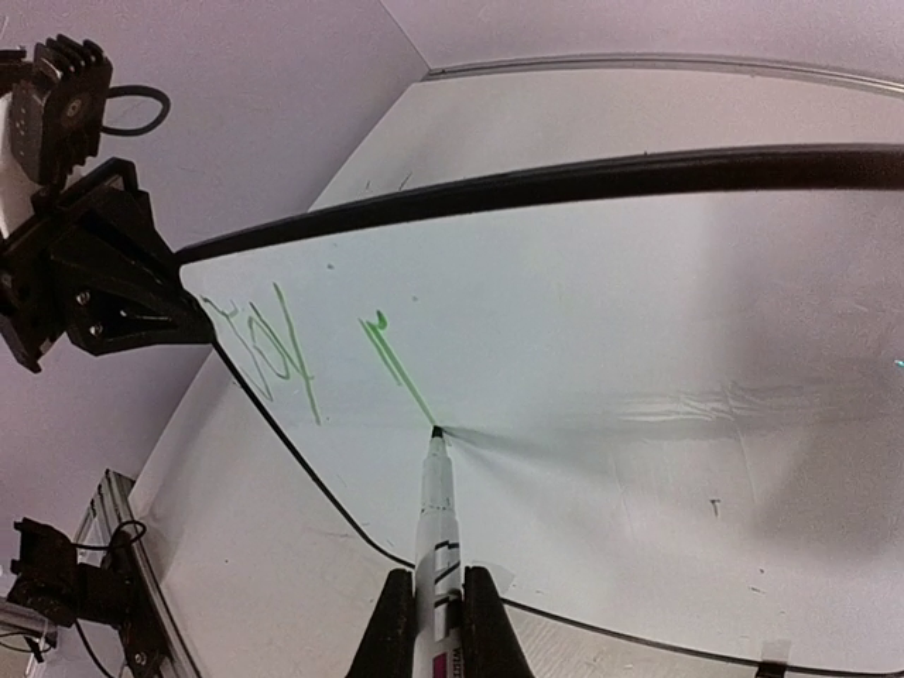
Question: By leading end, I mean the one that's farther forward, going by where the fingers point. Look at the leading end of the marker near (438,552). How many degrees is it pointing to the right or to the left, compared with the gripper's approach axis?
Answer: 1° left.

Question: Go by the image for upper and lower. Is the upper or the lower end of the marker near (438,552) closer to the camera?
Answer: Lower.

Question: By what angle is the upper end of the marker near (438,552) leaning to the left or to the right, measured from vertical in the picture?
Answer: 1° left.

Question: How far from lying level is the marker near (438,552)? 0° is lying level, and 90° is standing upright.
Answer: 31°.

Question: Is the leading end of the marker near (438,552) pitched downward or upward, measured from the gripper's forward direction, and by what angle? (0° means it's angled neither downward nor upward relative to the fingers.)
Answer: 7° down.

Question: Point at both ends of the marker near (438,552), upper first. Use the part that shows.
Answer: (437,427) and (440,677)

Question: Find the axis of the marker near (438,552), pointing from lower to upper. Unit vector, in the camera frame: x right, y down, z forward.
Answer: (-0.03, -0.33, 0.94)

